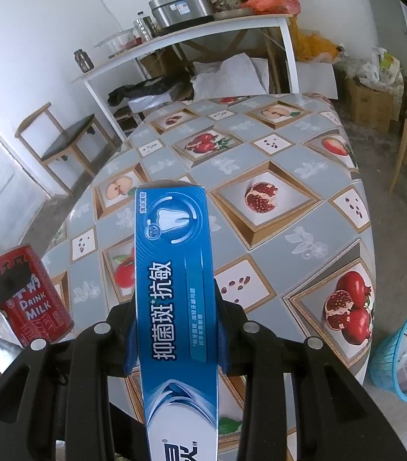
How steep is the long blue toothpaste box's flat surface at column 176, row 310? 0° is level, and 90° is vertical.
28°
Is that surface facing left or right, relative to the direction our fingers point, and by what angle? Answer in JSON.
{"direction": "left", "degrees": 4}
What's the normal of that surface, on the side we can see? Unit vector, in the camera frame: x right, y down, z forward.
[0.06, -0.28, -0.96]
